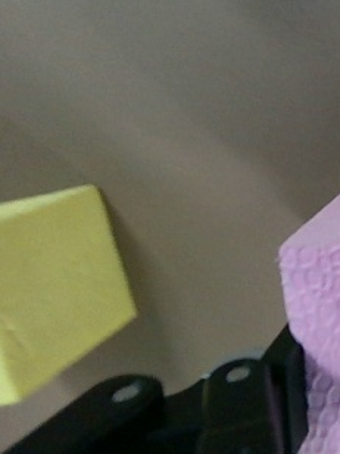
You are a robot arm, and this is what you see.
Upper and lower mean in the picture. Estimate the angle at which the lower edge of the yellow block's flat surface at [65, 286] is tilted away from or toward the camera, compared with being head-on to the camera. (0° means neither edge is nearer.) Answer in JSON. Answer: {"direction": "toward", "degrees": 6}
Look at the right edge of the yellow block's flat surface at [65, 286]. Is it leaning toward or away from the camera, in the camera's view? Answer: away
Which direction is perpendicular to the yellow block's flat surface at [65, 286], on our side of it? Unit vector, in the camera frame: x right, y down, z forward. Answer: x=0.75, y=-0.12, z=-0.65
